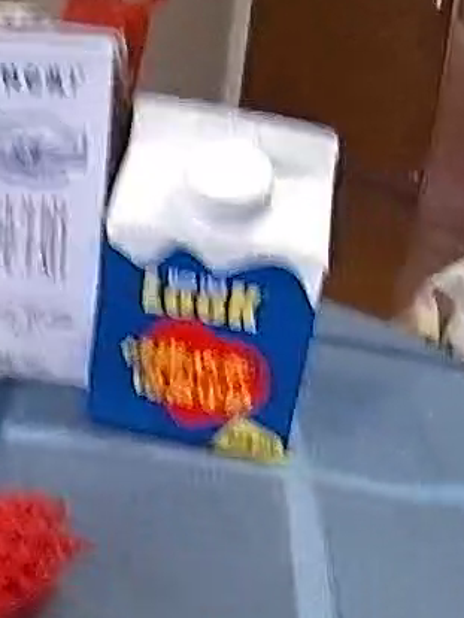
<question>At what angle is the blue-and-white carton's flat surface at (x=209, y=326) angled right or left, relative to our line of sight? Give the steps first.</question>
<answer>Normal (right, down, forward): x=-0.05, y=0.31, z=-0.95
Result: 4 deg left</answer>
